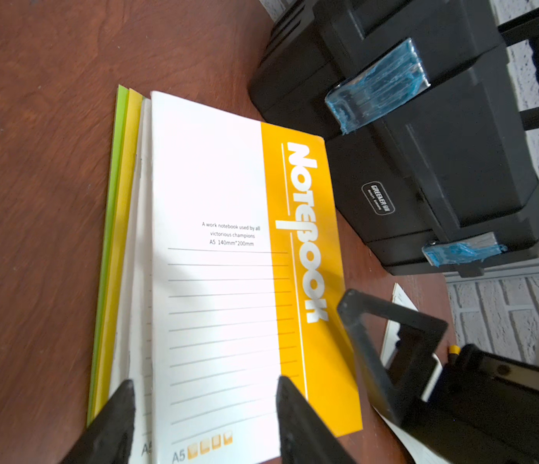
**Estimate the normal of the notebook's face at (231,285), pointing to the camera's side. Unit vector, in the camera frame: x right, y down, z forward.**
x=0.64, y=-0.23, z=-0.73

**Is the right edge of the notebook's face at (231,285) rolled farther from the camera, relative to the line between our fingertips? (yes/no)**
yes

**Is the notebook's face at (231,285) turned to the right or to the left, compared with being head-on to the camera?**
to the right

